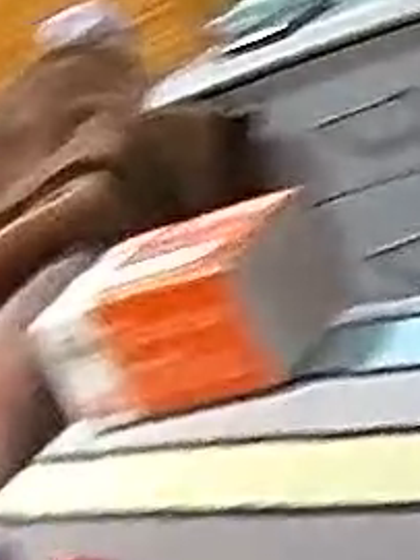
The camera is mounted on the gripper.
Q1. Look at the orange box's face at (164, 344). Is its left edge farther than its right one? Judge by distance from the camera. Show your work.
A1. Normal (right, down, forward): (-0.47, 0.41, -0.78)
Result: yep

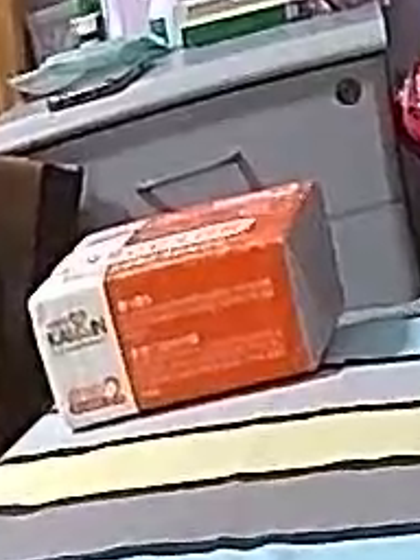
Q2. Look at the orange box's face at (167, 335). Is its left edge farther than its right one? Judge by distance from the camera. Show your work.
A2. Normal (right, down, forward): (-0.25, 0.29, -0.92)
Result: yep

